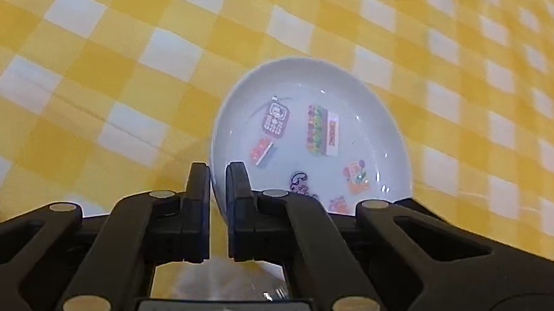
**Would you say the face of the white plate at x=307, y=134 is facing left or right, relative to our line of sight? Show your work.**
Normal (right, down, forward): x=0.42, y=-0.24, z=-0.88
Result: Right.

